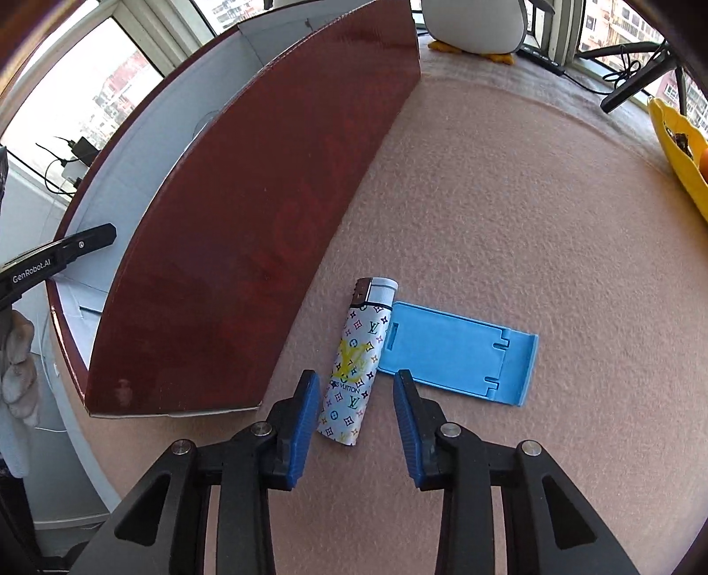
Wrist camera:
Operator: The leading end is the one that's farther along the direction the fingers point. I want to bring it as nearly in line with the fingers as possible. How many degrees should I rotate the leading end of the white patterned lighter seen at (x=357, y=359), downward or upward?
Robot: Turn it 64 deg down
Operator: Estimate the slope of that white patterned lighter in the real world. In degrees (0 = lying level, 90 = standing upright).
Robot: 1 deg
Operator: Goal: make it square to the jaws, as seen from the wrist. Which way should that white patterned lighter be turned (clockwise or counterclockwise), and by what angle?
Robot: Turn it 15 deg CCW
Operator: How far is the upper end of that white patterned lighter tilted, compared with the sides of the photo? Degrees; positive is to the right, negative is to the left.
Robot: 14
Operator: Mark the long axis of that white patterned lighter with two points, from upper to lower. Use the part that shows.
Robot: (x=378, y=276) and (x=336, y=442)
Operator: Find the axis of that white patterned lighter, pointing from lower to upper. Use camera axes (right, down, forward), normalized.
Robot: [0.24, -0.94, 0.25]
